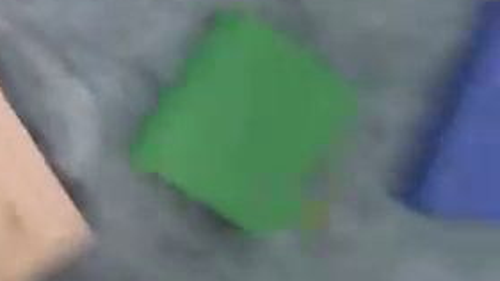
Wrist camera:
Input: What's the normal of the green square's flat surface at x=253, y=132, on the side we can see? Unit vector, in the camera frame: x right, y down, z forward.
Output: x=0.52, y=0.19, z=-0.83
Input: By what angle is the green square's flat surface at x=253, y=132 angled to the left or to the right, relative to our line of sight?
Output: right by 32°
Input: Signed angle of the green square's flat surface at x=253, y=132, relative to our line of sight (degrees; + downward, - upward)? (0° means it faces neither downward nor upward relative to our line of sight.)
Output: 12
